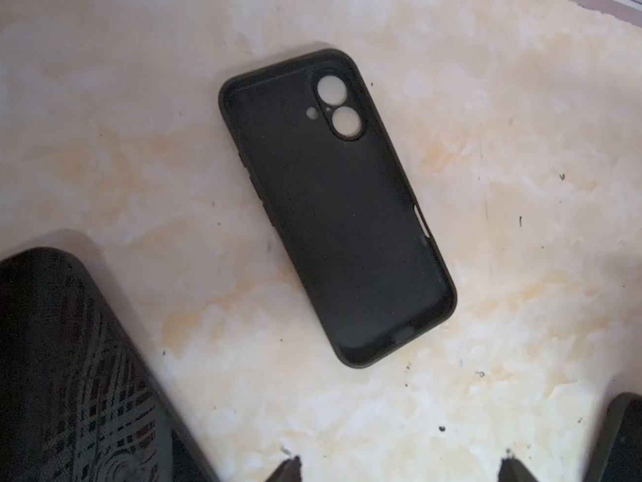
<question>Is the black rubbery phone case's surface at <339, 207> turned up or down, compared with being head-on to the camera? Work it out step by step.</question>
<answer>Normal (right, down, forward): [0.07, -0.23, -0.97]
Result: up</answer>
